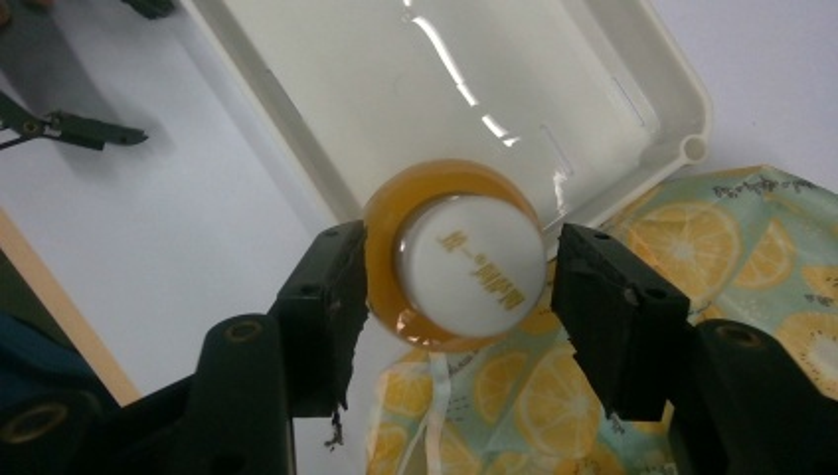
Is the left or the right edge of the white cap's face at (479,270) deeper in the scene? Right.
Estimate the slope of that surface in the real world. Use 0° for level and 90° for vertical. 4 degrees.
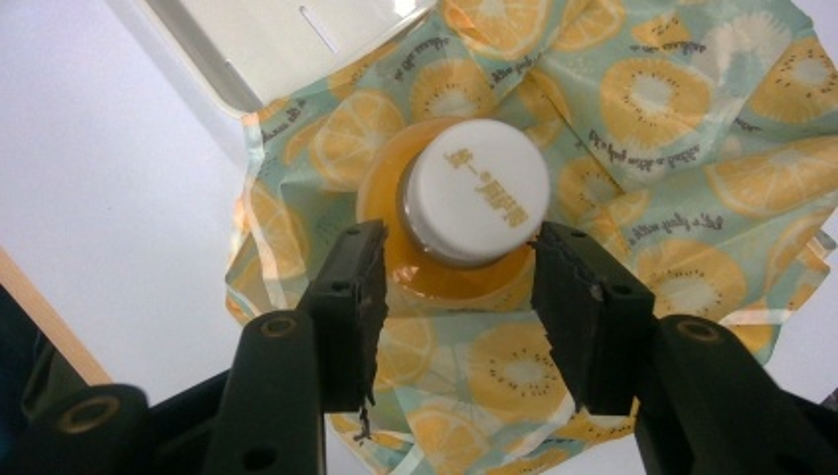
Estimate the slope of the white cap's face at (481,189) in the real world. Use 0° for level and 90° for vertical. 1 degree.
